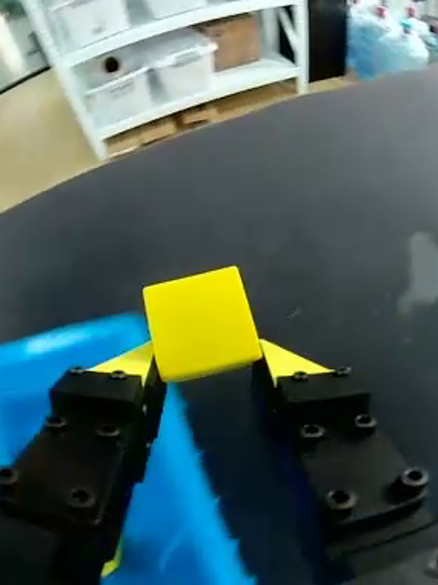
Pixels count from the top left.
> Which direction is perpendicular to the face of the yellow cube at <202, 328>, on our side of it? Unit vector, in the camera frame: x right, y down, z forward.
x=0.02, y=-0.29, z=-0.96
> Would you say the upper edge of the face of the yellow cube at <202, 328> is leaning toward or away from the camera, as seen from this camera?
Away
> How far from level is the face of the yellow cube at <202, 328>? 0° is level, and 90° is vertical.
11 degrees
